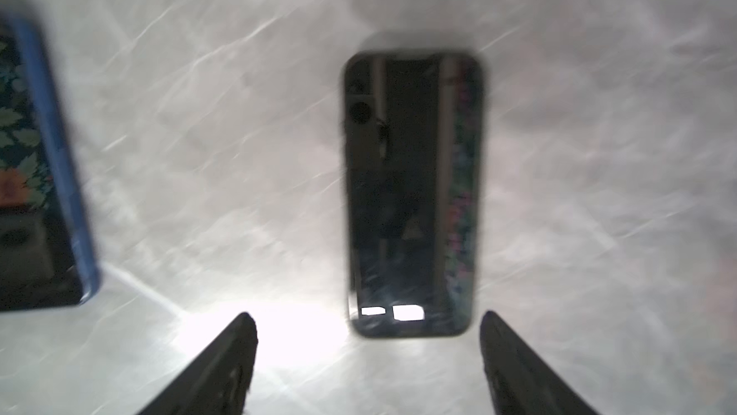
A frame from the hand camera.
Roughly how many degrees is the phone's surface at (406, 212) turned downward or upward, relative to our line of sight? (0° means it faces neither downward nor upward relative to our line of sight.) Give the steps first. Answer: Normal (right, down, forward): (0.02, 0.30, -0.95)
Result: downward by 18°
